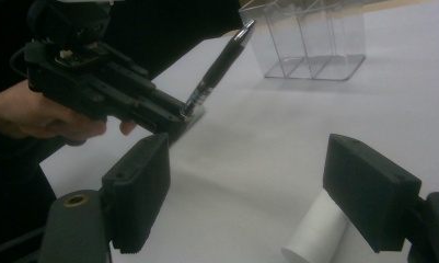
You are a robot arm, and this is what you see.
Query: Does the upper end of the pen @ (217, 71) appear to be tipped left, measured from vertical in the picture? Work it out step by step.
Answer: Ends: upper (254, 21); lower (182, 116)
Result: No.
